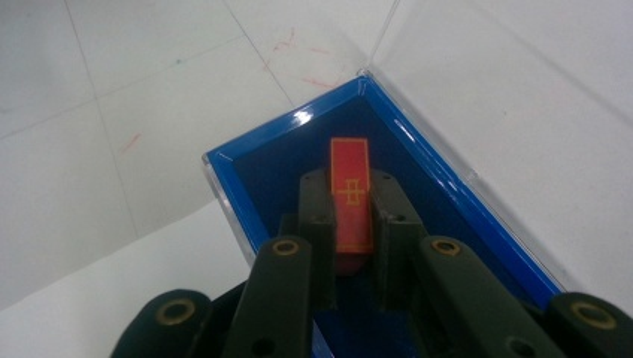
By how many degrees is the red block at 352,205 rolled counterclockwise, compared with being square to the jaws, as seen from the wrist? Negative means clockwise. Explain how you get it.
Ends: upper 347,137; lower 357,275
Axis, lower to upper (right, down, forward): [-0.02, -0.91, 0.42]
Fingers: [-0.01, -0.31, 0.95]
Result: 2
